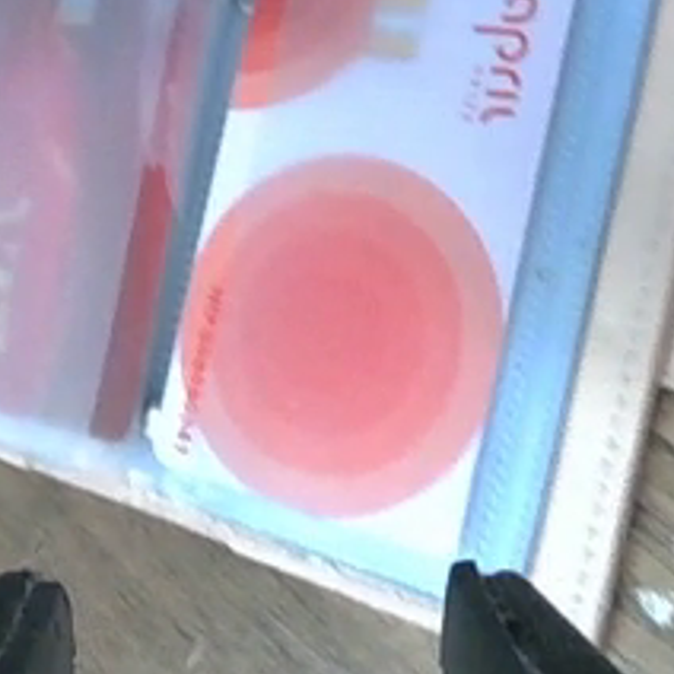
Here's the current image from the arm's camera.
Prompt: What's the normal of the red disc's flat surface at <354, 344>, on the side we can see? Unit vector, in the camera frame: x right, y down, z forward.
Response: (-0.48, -0.06, -0.88)

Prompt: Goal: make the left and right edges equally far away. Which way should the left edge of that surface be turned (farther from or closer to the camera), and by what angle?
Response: turn it 28 deg closer to the camera

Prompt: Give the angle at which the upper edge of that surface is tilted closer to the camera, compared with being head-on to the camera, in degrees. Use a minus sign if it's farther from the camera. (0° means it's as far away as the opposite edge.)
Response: -4

